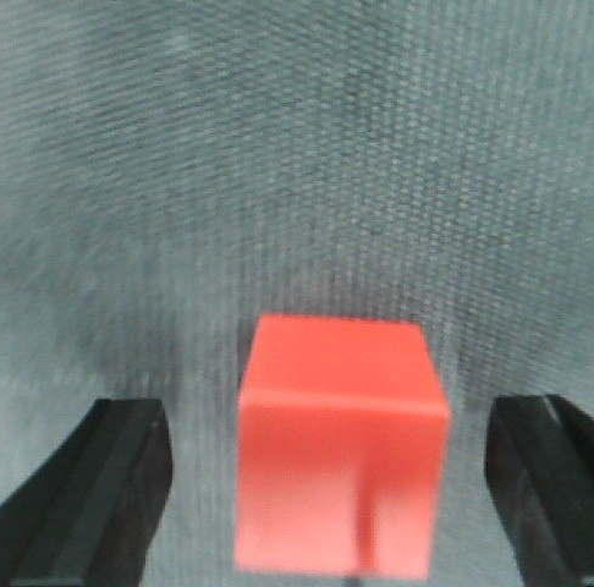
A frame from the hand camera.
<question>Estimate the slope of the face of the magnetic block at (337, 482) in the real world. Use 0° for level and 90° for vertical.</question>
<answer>2°</answer>
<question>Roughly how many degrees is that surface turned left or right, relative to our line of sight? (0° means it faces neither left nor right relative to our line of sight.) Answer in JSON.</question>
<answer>{"direction": "none", "degrees": 0}</answer>
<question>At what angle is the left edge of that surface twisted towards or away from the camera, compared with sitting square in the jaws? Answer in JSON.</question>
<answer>{"direction": "away", "degrees": 2}</answer>
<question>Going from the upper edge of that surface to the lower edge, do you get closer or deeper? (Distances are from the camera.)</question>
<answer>deeper</answer>
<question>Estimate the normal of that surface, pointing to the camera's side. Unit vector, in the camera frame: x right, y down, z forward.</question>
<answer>[-0.06, 0.29, -0.95]</answer>
